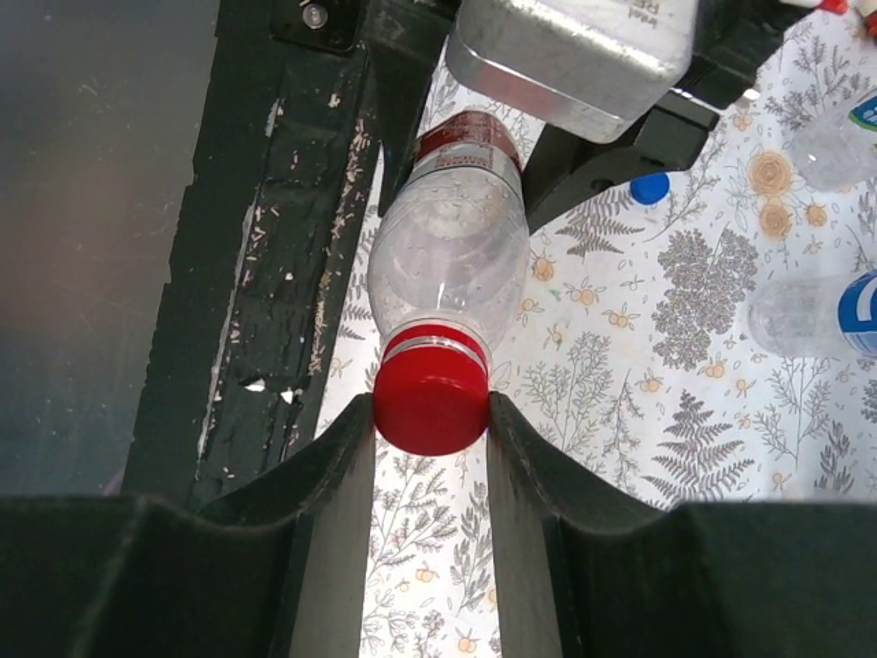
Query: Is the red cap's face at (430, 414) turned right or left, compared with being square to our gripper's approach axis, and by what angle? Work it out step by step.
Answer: Normal (right, down, forward): x=0.02, y=0.51, z=-0.86
Fingers: x=0.01, y=-0.76, z=0.65
Result: 2° right
